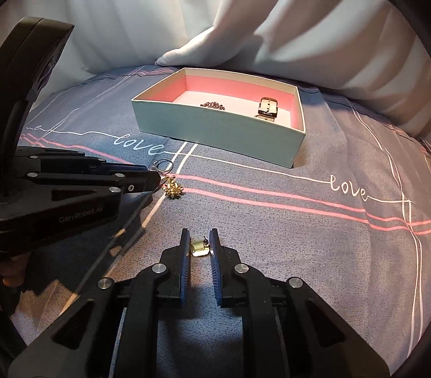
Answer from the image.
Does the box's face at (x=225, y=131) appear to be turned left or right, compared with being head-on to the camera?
Left
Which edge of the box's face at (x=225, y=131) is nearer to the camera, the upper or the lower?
Upper
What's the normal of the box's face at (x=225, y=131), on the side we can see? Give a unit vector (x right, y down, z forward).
x=-0.34, y=0.73, z=-0.60
